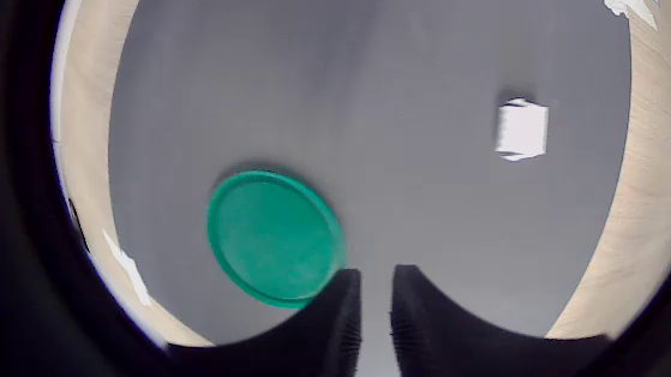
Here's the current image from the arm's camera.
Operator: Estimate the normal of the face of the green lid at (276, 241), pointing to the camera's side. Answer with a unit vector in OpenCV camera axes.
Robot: (-0.16, 0.13, -0.98)
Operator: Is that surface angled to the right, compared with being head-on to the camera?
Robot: No.
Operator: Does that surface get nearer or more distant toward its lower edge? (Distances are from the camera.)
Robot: More distant.
